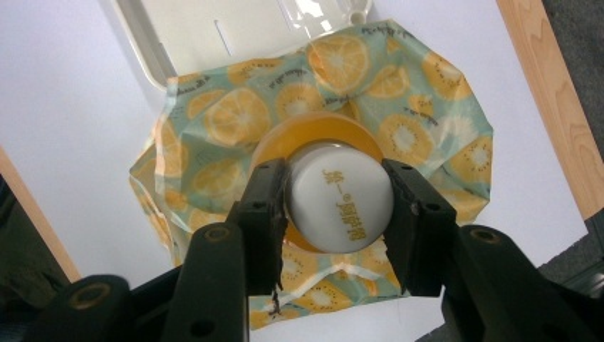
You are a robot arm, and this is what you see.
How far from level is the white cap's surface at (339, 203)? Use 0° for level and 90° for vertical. 7 degrees
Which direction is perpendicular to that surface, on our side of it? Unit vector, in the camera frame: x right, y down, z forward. x=0.06, y=-0.02, z=-1.00
